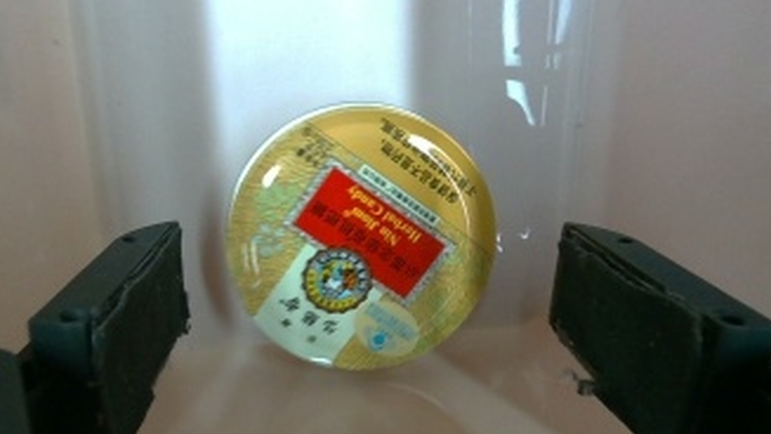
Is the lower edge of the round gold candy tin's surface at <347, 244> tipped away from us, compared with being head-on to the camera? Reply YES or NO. YES
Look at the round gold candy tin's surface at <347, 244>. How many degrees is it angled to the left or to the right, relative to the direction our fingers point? 3° right
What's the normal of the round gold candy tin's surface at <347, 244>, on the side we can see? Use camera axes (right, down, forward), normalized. [0.18, 0.20, -0.96]
